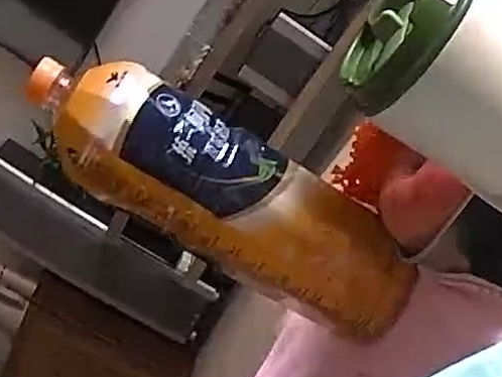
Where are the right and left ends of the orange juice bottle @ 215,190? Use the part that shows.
403,305 and 34,69

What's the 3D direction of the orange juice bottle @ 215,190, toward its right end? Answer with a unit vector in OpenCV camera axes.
[0.84, 0.52, 0.13]

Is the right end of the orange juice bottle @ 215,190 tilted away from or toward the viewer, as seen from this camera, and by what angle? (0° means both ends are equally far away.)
Away by 6 degrees

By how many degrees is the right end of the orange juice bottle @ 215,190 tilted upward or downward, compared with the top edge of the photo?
Down by 33 degrees

